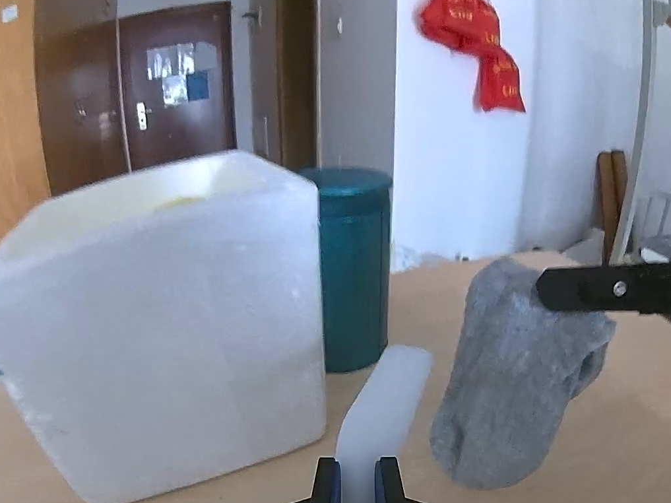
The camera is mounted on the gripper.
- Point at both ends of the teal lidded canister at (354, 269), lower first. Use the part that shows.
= (356, 372) and (351, 167)
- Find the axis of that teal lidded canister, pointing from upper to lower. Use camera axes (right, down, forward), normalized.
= (0.05, 0.92, 0.39)
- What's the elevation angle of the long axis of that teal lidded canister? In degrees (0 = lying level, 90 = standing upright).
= 88 degrees
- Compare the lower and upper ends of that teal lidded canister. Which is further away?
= The lower end
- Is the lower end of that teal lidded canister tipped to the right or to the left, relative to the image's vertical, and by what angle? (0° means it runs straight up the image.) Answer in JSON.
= {"direction": "right", "degrees": 1}
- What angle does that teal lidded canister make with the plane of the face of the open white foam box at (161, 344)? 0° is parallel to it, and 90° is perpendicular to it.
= 0 degrees
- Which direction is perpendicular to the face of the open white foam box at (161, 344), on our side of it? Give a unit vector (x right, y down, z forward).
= (0.41, 0.33, -0.85)
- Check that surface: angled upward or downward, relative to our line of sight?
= Down
